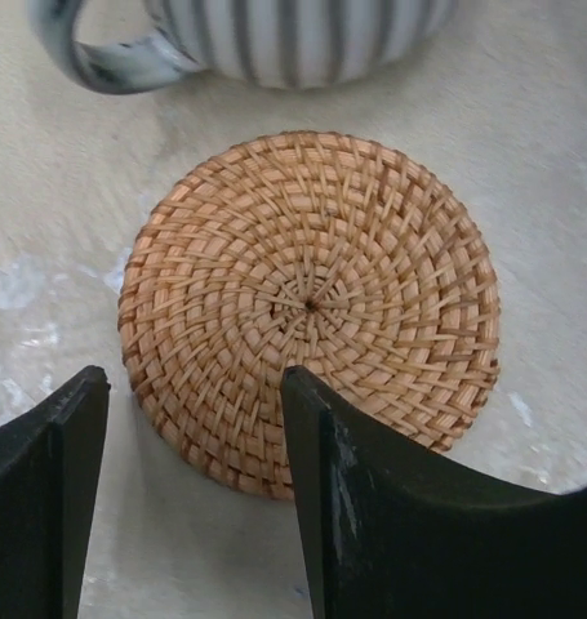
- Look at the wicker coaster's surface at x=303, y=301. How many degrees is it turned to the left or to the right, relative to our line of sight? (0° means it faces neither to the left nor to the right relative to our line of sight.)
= 3° right
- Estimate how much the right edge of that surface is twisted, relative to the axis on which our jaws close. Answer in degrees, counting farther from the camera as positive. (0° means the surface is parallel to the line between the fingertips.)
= -7
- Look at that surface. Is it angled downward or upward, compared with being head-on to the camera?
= up
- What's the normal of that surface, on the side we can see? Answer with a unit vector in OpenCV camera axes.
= x=0.04, y=-0.18, z=-0.98
